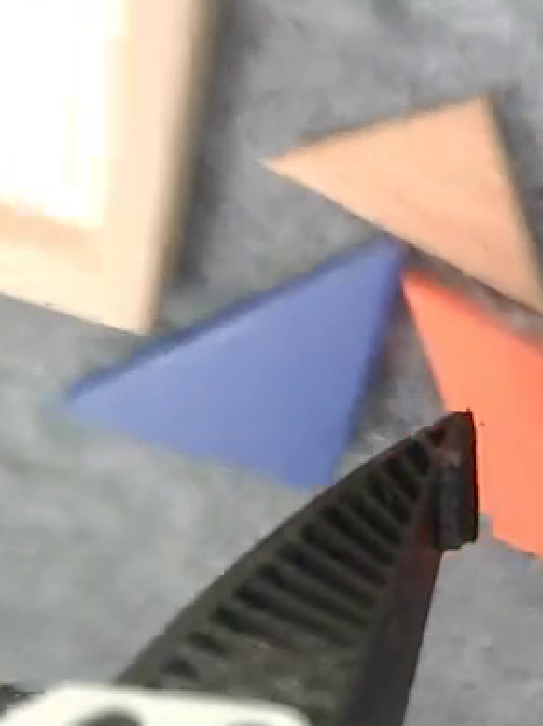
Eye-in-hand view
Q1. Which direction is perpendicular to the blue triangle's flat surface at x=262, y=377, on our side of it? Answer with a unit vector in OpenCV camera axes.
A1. (-0.26, 0.48, -0.84)

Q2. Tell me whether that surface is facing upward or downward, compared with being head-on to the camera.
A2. Downward

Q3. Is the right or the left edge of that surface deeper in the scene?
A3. The left edge

